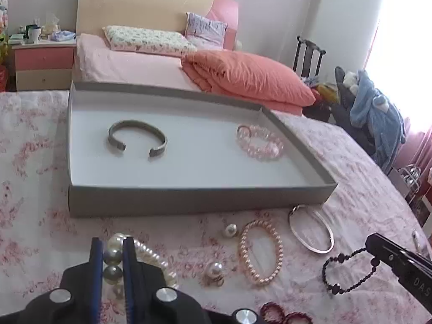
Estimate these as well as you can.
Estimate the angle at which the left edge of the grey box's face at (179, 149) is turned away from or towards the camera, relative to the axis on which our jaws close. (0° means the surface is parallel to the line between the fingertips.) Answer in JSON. {"direction": "towards", "degrees": 6}
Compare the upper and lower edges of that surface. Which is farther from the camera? The upper edge.
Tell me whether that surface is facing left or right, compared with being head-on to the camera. Right.
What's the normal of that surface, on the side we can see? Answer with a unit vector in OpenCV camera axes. (0.37, -0.75, -0.55)
